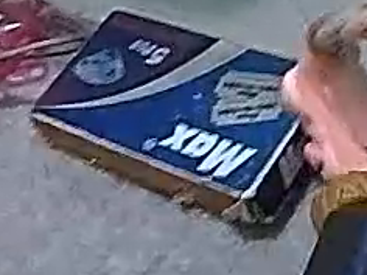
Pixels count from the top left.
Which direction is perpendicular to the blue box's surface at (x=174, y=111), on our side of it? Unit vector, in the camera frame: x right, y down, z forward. [-0.34, -0.63, -0.70]
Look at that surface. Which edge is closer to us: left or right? right
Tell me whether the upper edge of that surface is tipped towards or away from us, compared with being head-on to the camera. away
